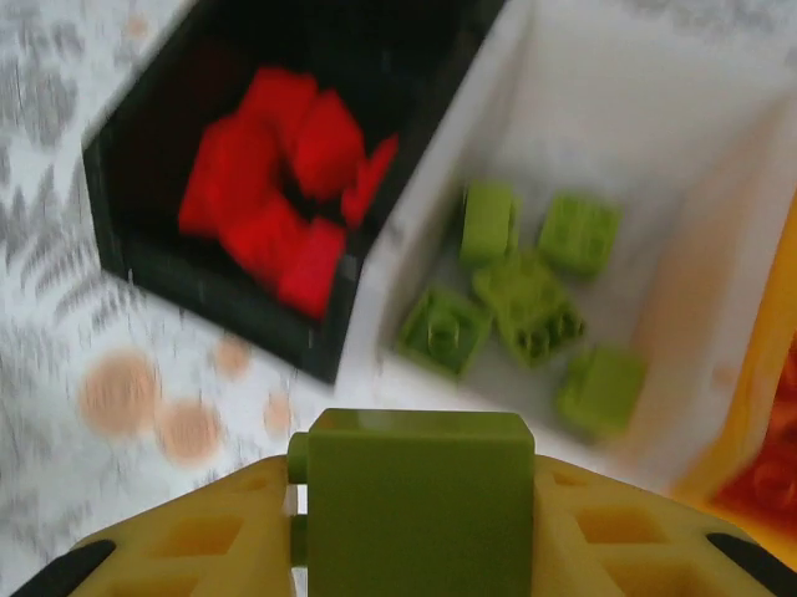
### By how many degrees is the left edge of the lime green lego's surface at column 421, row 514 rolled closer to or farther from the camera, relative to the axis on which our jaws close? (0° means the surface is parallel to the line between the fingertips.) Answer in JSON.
{"direction": "farther", "degrees": 1}

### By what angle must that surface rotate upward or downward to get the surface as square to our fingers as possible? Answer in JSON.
{"turn": "down", "degrees": 23}

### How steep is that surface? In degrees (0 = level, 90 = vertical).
18 degrees

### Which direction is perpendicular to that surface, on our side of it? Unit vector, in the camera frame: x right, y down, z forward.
(-0.03, 0.04, -1.00)

